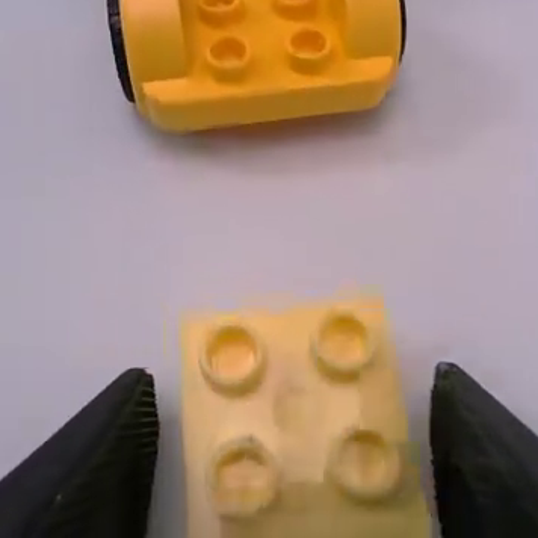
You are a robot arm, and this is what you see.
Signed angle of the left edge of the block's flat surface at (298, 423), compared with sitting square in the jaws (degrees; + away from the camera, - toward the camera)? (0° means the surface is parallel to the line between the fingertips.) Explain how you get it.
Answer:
Normal (right, down, forward): (0.00, -0.32, -0.95)
Line between the fingertips: (1.00, -0.01, -0.05)
Result: -3
